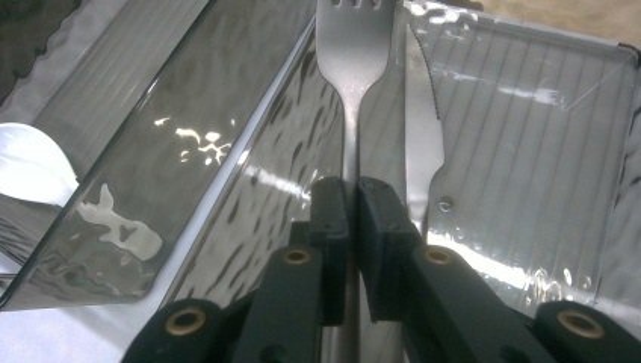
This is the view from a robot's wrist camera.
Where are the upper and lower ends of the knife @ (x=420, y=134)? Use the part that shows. (x=418, y=25) and (x=421, y=236)
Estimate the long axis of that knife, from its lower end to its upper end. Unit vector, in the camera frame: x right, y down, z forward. x=0.09, y=-0.93, z=0.35
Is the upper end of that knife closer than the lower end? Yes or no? No.
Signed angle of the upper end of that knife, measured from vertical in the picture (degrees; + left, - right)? 1
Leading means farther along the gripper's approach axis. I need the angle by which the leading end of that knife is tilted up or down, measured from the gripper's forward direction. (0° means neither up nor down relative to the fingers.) Up by 52 degrees.
